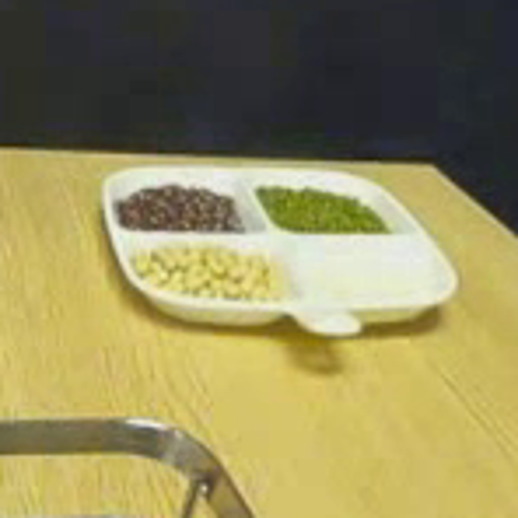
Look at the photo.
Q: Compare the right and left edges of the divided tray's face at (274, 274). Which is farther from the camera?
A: Right
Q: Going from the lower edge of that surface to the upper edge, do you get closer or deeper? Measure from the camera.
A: Deeper
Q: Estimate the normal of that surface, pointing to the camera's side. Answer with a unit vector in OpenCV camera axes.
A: [0.13, -0.88, -0.45]
